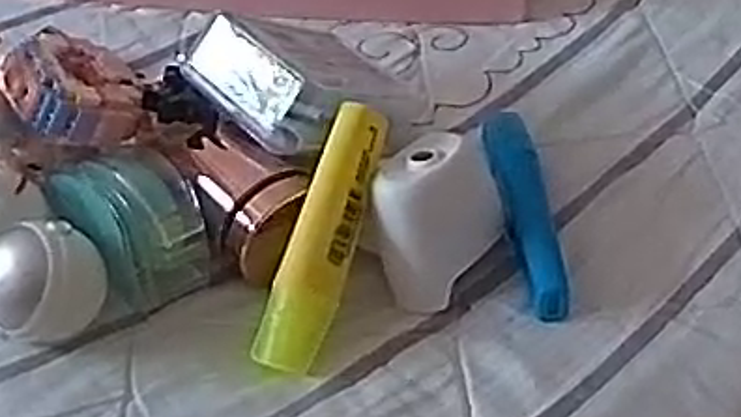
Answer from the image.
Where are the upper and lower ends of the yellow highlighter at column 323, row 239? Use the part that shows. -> column 364, row 104 and column 280, row 372
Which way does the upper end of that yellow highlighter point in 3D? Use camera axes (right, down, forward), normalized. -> x=0.25, y=-0.95, z=0.20
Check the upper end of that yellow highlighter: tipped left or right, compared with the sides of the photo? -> right
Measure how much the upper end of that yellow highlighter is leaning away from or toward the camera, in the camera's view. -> away by 9 deg
